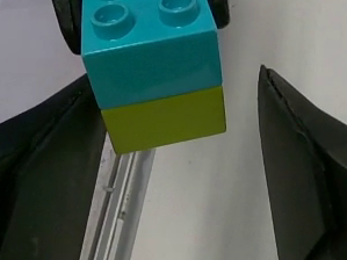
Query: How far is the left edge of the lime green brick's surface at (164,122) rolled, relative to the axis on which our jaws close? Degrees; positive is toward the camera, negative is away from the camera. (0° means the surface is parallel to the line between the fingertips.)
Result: 8
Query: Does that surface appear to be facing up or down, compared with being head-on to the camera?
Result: down
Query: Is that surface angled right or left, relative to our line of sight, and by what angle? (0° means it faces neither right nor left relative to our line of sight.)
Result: right by 6°
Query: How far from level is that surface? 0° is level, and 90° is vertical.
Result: 76°
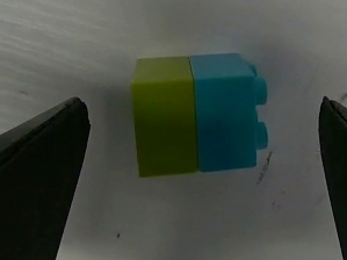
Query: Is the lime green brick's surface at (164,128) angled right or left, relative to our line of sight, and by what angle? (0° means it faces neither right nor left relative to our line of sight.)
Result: 0°
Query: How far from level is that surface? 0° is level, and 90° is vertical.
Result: 2°
